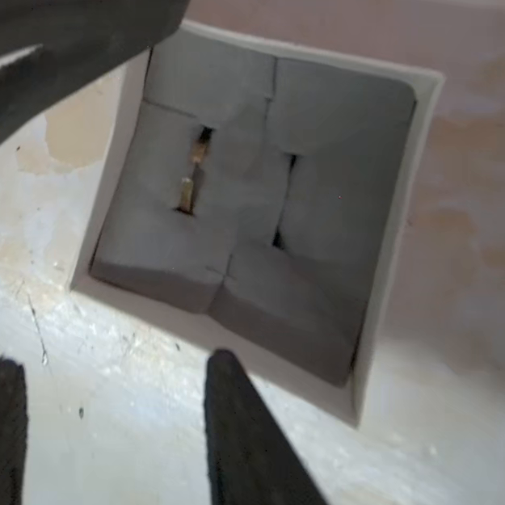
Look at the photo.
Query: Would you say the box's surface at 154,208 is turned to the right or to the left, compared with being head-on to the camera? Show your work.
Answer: Normal (right, down, forward): (-0.18, 0.09, -0.98)
Result: To the left.
